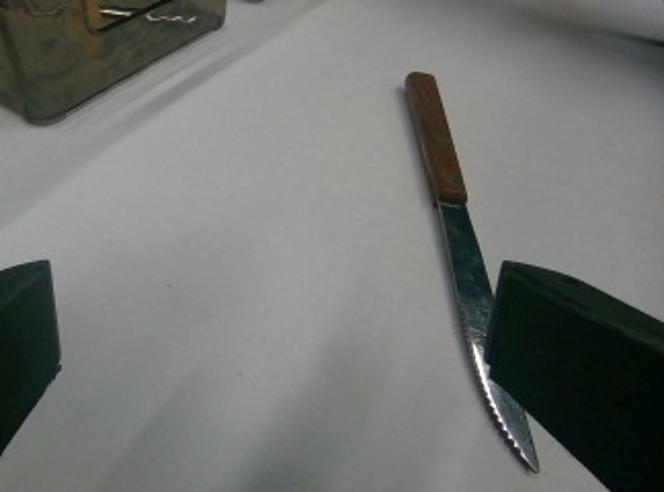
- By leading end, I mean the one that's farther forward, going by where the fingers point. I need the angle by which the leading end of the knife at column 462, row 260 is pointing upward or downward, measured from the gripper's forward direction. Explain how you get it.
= Ends: upper column 418, row 69; lower column 510, row 472
Axis, lower to upper (right, down, forward): [-0.02, -0.82, 0.58]
Fingers: [-0.21, -0.30, 0.93]
Result: Up by 38°.
